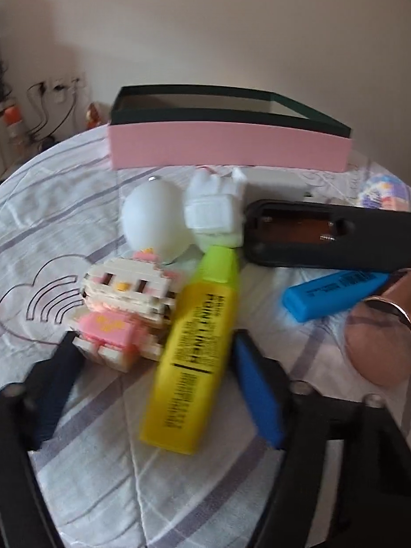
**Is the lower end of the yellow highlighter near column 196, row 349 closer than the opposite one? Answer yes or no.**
Yes.

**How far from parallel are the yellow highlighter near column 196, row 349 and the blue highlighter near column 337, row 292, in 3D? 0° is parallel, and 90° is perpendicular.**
63°.

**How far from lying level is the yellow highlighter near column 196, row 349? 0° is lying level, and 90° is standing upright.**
6°.

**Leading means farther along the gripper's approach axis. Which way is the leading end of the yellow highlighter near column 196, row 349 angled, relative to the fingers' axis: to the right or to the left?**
Right.

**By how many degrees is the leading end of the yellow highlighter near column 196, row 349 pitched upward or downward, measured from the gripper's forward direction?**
35° up.

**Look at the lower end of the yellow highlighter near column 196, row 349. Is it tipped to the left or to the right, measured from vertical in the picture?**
Left.

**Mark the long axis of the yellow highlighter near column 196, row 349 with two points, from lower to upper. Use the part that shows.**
column 165, row 449 and column 220, row 246

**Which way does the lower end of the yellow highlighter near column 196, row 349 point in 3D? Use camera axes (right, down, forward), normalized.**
x=-0.19, y=0.75, z=-0.63

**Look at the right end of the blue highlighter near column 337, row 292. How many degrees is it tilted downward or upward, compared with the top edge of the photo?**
18° up.

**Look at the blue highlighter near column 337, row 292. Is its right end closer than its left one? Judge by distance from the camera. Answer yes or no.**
No.

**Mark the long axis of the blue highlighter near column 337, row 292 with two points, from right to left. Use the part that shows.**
column 389, row 274 and column 283, row 309

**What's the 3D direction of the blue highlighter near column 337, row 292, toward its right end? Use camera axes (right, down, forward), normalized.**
x=0.96, y=-0.18, z=0.20

